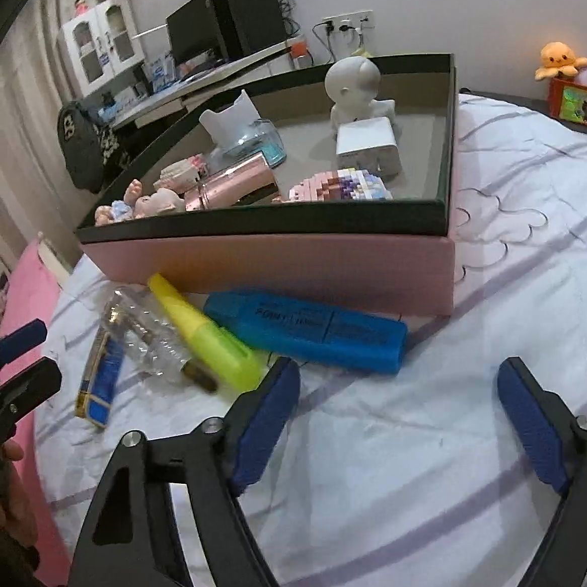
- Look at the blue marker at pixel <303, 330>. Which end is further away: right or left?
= the left end
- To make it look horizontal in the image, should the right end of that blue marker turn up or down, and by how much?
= turn it 14° up
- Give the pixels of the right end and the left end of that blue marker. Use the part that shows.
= <403, 352> and <205, 303>
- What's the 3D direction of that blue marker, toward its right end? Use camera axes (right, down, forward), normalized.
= (0.84, 0.17, -0.51)
